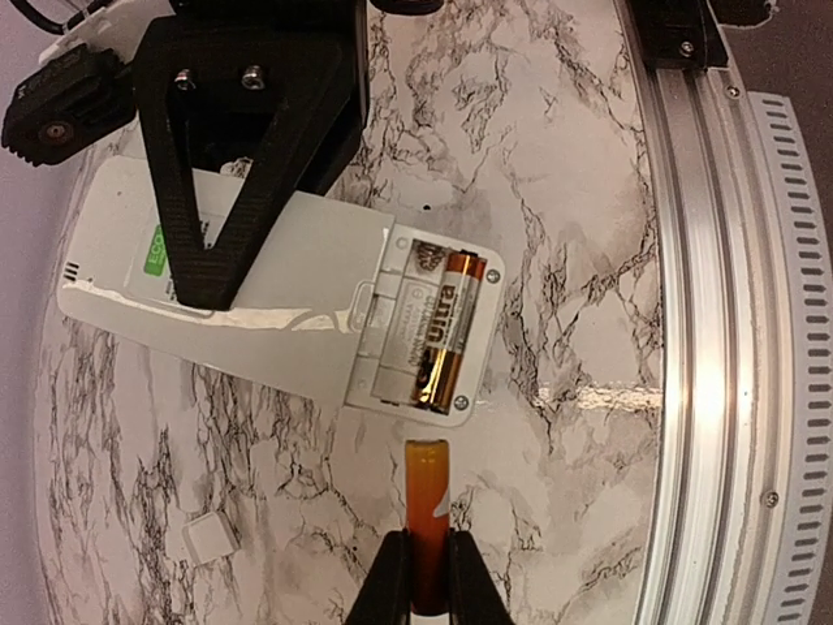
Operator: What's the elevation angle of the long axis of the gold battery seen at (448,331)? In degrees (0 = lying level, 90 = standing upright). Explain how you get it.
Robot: Ends: upper (469,253); lower (427,409)
Axis, lower to upper (right, down, forward): (0.26, -0.96, 0.13)
Up: (-0.32, -0.19, -0.93)
Result: 1°
